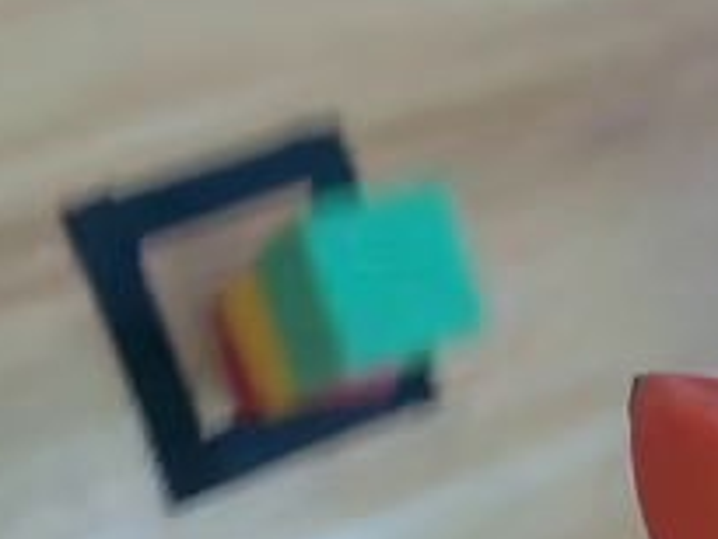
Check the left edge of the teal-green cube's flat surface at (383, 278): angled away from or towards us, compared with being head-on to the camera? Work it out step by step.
Normal (right, down, forward): x=0.31, y=-0.12, z=-0.94
Result: Towards.

